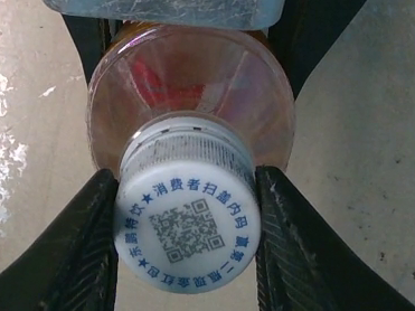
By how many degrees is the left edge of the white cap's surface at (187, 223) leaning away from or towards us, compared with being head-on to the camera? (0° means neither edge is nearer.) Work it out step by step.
Normal (right, down, forward): x=0.00, y=0.46, z=-0.89
Result: Away by 3°
